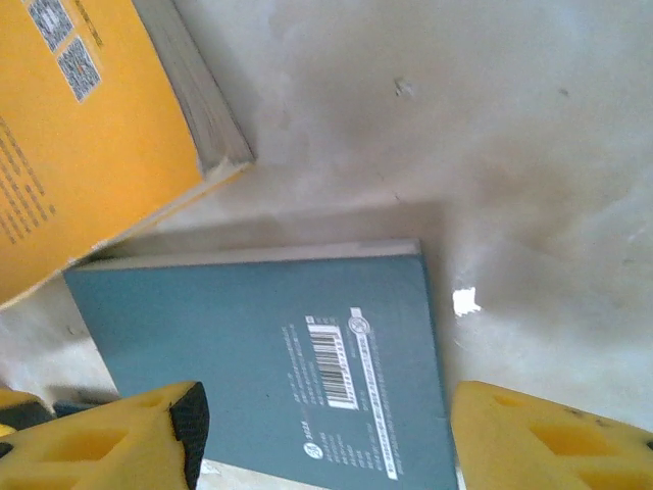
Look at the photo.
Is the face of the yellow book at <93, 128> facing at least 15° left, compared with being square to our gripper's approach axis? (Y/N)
Y
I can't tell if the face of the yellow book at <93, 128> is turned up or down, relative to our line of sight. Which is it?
down
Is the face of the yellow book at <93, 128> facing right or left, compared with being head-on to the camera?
left
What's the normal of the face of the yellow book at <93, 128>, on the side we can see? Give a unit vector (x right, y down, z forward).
(-0.43, 0.34, -0.84)
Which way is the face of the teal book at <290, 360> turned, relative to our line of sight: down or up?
down
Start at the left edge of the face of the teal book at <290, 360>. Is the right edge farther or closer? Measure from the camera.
closer
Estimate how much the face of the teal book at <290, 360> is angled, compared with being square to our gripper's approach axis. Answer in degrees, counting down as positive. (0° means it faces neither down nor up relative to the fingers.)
0
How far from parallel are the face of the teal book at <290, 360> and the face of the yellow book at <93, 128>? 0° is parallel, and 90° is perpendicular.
4°
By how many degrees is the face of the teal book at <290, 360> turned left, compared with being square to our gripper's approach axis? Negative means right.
24
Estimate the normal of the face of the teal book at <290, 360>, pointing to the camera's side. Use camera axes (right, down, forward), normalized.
(-0.40, 0.40, -0.83)
